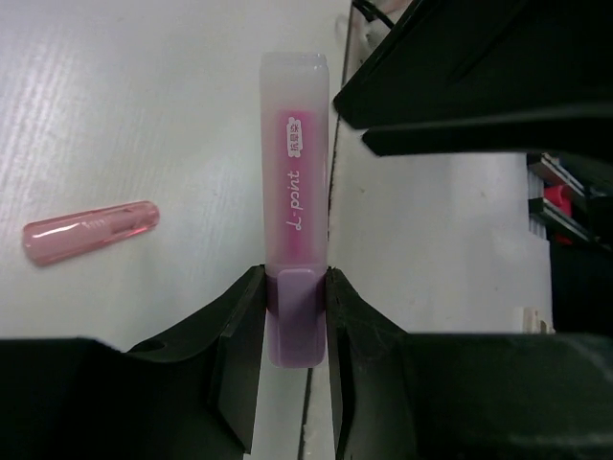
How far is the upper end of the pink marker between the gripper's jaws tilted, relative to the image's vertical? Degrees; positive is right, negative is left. -1
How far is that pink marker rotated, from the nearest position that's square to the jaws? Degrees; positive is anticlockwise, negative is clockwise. 0
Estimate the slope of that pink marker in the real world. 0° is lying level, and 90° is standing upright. 16 degrees
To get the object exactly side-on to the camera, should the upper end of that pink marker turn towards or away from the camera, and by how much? turn it away from the camera by 10 degrees
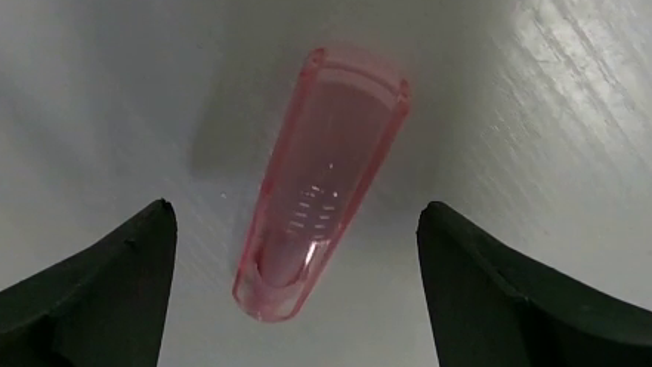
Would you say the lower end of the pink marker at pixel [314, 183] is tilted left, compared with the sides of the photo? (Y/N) Y
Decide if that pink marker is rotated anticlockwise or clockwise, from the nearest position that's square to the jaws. clockwise
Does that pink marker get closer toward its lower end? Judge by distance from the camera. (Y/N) N
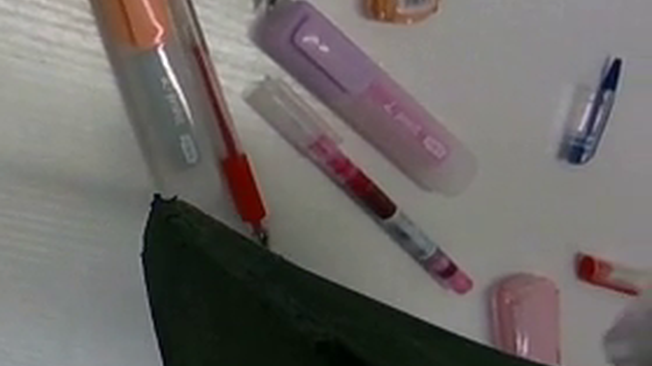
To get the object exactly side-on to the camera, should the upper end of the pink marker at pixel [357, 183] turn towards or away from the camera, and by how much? turn it away from the camera by 33 degrees
